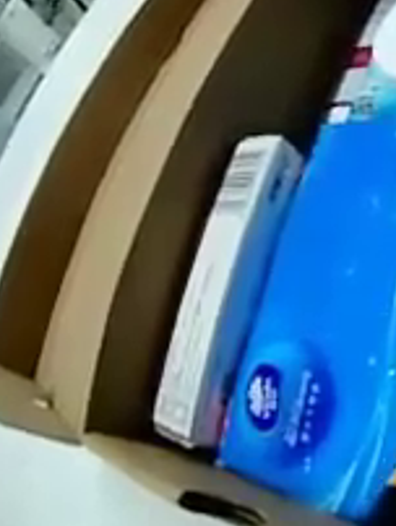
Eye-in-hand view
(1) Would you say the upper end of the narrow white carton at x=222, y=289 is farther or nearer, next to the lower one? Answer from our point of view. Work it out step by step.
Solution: Ends: upper x=282, y=137; lower x=179, y=445
Axis, lower to upper (right, down, forward): (0.37, -0.90, 0.21)
Result: farther
